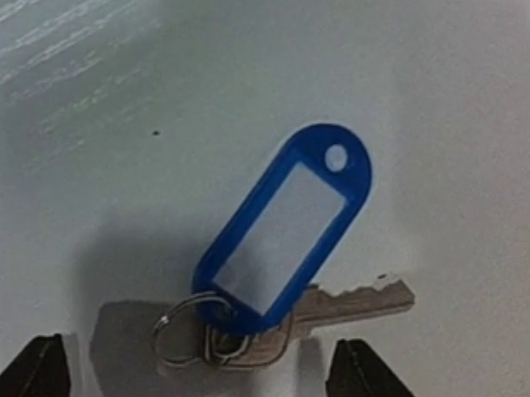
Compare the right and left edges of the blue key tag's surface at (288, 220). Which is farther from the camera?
Right

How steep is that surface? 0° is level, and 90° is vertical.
2°

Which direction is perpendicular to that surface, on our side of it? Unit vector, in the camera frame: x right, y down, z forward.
[0.38, 0.19, -0.90]

